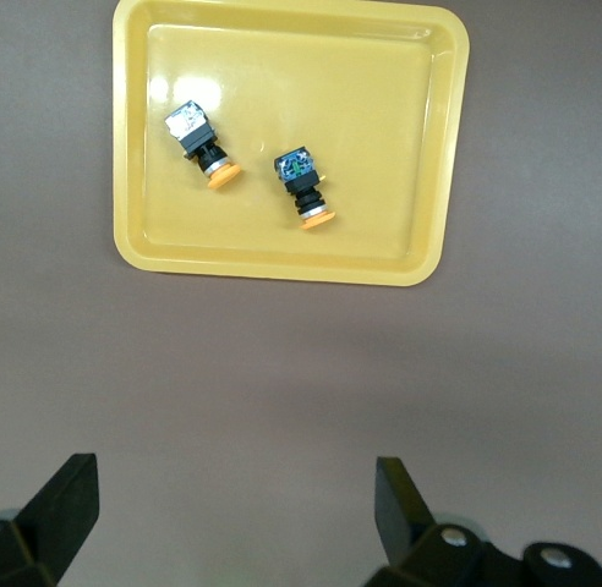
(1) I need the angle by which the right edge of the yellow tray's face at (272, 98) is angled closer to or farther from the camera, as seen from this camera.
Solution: 1 deg farther from the camera.
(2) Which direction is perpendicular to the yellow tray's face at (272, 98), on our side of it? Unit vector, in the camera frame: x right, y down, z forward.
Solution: (0.08, 0.21, -0.98)
